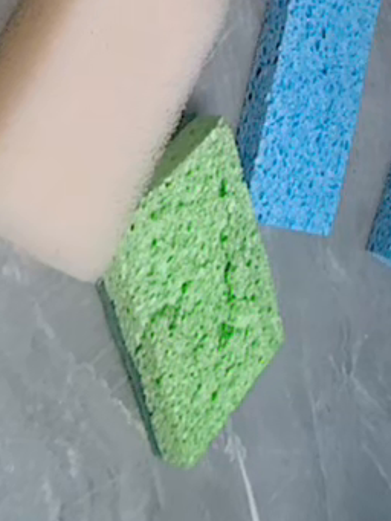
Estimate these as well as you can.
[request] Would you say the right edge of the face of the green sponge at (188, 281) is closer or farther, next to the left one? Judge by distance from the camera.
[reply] Farther
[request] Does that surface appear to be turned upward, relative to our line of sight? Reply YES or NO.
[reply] NO
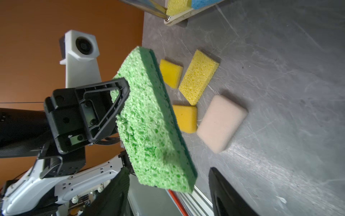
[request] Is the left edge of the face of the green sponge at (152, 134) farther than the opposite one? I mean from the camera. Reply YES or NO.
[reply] YES
